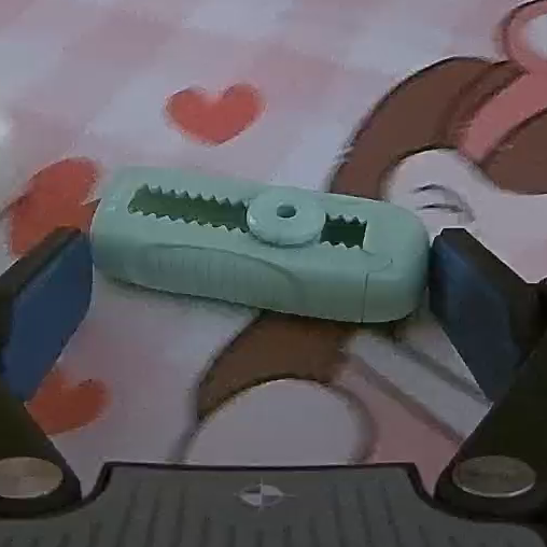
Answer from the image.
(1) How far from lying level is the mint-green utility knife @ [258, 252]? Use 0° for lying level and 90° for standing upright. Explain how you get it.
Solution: Ends: right [426, 277]; left [91, 222]
Axis, left to right (right, down, forward): (0.97, 0.16, -0.16)
Up: (-0.01, -0.61, -0.79)
Result: 1 degree
